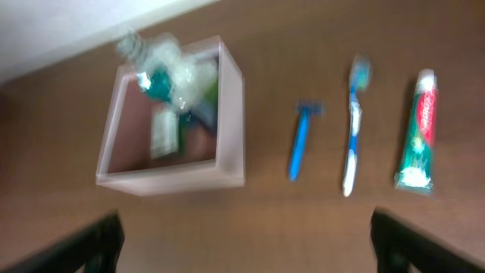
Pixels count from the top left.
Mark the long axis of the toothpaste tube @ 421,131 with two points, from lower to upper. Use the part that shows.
412,191 and 429,69

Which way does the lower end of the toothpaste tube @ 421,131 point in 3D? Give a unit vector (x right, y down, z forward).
x=-0.27, y=0.94, z=-0.20

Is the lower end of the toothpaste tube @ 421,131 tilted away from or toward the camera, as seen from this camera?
toward

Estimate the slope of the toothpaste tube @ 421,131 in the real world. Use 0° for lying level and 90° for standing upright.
5°

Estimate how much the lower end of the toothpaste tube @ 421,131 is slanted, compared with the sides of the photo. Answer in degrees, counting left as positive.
8

